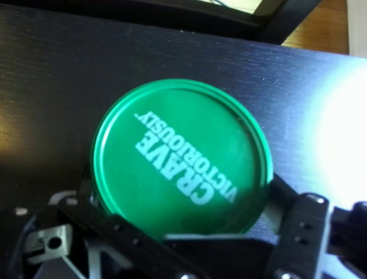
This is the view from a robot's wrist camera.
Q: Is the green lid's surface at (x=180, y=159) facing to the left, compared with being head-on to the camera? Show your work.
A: Normal (right, down, forward): (0.20, -0.27, -0.94)
Result: no
